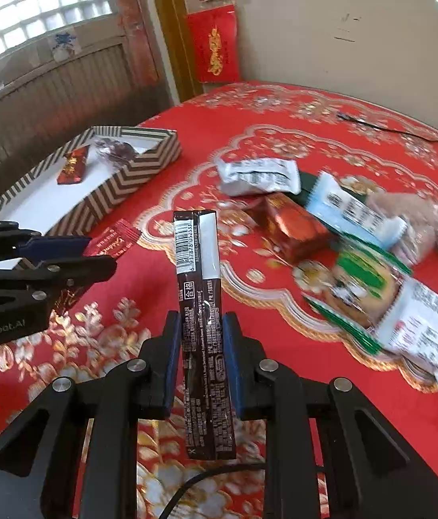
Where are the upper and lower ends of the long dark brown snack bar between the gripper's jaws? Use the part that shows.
(194, 210) and (214, 461)
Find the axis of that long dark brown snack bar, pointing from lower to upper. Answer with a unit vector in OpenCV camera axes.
x=-0.11, y=-0.88, z=0.46
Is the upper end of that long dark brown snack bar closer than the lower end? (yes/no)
no
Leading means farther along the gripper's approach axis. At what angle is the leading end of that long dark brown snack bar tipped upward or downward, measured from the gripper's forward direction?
48 degrees up
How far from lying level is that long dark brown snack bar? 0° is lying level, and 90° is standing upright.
10 degrees
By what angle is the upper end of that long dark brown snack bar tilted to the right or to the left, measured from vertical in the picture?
5 degrees left
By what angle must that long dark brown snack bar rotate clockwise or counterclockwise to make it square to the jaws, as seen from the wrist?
turn it 6 degrees CW
